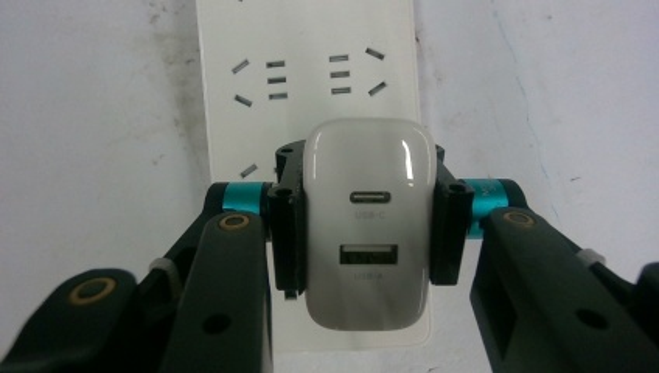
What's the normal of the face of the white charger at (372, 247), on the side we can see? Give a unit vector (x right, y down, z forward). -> x=-0.02, y=0.16, z=-0.99
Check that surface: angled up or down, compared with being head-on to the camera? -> Down
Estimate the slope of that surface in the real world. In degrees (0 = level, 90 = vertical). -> 6 degrees
